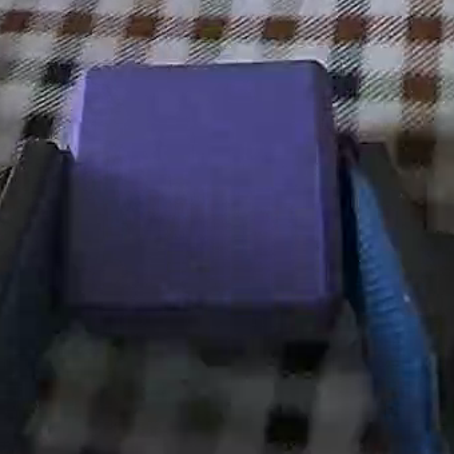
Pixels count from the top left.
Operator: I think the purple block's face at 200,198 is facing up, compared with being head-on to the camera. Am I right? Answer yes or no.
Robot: yes
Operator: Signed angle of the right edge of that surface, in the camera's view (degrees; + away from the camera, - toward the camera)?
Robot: -3
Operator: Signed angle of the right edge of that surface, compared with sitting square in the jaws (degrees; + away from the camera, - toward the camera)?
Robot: -4
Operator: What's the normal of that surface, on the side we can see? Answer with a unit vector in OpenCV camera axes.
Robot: (-0.03, -0.35, -0.94)
